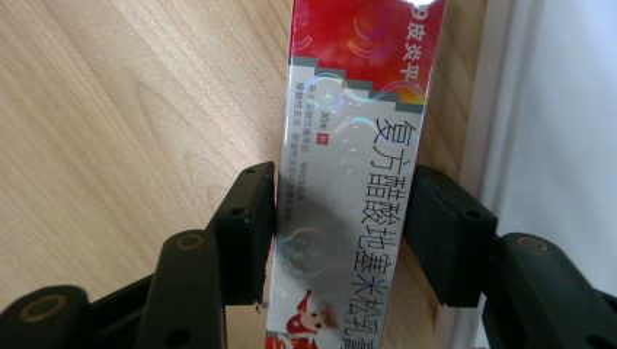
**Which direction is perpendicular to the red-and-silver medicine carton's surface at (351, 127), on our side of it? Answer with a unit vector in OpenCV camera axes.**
[-0.09, 0.28, -0.96]

